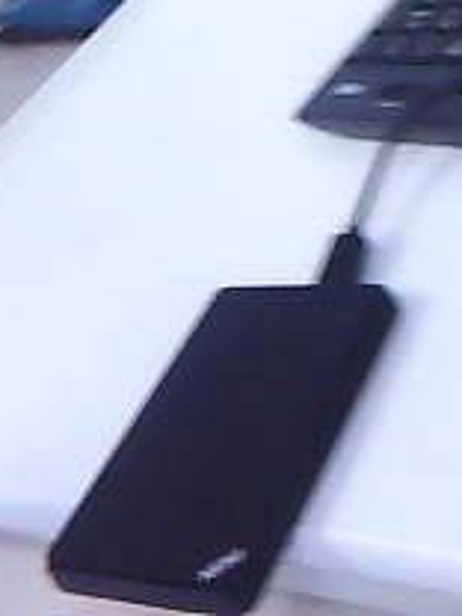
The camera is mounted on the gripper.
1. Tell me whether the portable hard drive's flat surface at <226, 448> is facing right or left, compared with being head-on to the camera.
left
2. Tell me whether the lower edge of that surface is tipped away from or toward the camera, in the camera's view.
toward the camera
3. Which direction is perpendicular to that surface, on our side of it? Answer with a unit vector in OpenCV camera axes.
[-0.48, -0.69, -0.54]
